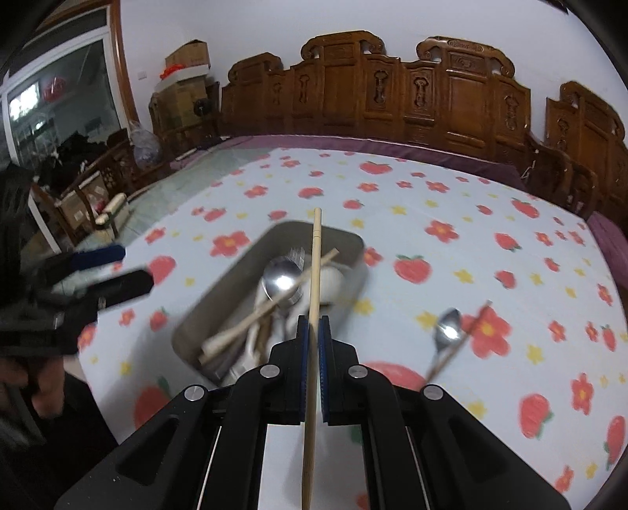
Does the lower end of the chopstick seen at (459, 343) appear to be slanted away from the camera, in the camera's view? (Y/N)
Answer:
N
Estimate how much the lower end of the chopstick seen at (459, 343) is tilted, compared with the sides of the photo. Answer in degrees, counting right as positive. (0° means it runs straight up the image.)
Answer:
-39
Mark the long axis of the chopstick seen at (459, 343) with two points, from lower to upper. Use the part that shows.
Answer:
(423, 383) and (490, 300)
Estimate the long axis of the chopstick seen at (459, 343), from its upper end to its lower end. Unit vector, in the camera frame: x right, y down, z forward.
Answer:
[-0.82, 0.44, -0.37]
